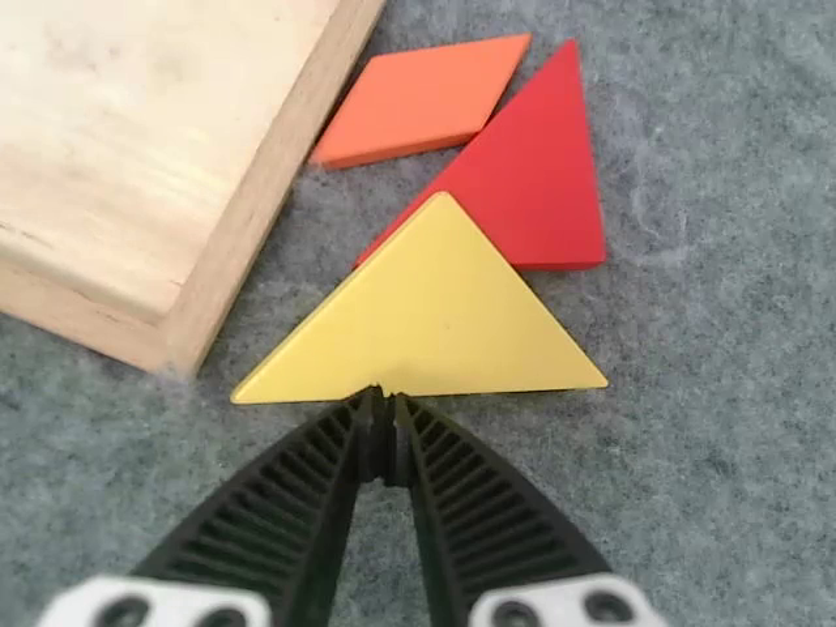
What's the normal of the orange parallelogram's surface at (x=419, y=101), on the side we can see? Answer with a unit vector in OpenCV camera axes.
[0.25, -0.15, -0.96]

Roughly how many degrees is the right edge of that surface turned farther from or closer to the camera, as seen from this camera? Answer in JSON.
{"direction": "farther", "degrees": 16}

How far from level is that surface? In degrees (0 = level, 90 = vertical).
1°

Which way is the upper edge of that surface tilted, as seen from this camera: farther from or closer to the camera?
Farther

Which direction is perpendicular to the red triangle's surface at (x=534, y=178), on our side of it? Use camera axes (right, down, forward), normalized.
[0.24, -0.17, -0.96]

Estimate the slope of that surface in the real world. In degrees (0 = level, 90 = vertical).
2°

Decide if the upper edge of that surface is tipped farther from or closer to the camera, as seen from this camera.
Farther

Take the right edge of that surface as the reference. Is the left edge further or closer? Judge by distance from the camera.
Closer

